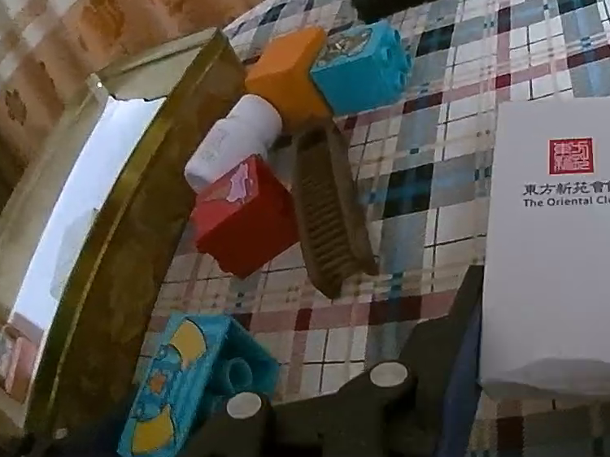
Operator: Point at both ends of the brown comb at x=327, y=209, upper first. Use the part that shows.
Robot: x=315, y=120 and x=345, y=296
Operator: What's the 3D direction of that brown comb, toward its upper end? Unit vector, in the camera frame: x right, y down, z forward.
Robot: x=-0.08, y=-0.71, z=0.70
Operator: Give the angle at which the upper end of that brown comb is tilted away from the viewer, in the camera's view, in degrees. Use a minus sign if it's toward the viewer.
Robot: 48
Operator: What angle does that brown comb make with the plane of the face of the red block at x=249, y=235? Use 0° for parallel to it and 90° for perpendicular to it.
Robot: 84°
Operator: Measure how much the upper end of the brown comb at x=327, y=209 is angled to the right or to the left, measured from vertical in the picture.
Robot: To the left by 9°
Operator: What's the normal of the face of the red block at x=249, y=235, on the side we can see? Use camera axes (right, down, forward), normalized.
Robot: x=0.14, y=0.64, z=-0.75
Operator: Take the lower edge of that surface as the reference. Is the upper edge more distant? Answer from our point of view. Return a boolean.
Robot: False
